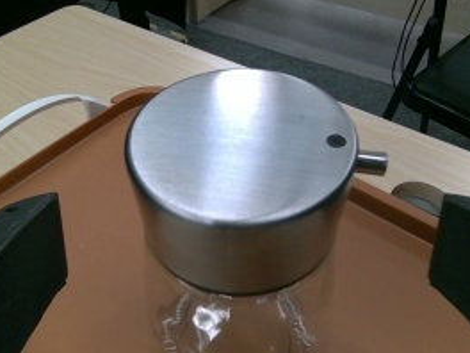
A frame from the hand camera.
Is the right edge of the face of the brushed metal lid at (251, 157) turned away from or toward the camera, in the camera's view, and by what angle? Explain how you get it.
Normal (right, down, forward): x=-0.01, y=-0.67, z=-0.74
Result: Away from the camera by 2°

